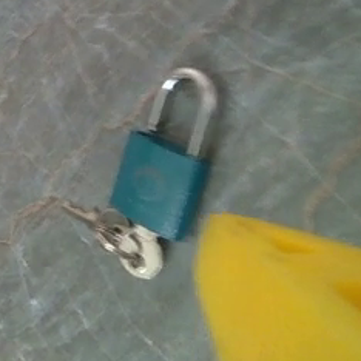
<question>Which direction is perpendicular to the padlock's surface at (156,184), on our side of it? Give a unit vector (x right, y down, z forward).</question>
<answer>[-0.44, 0.10, -0.89]</answer>
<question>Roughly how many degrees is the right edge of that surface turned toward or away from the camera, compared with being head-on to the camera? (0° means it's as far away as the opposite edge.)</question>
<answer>toward by 29 degrees</answer>
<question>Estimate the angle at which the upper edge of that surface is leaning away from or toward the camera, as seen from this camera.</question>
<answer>toward by 7 degrees</answer>
